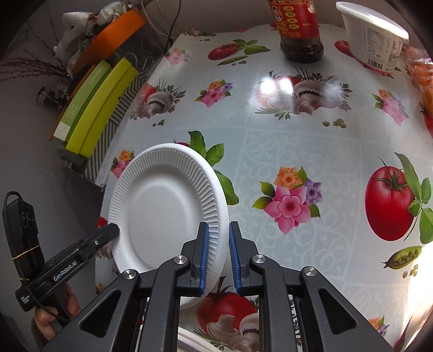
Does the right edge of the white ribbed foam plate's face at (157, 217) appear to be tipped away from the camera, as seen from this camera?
Nope.
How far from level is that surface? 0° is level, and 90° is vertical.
4 deg.
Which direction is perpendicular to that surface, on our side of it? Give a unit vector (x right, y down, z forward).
x=-0.44, y=-0.26, z=-0.86
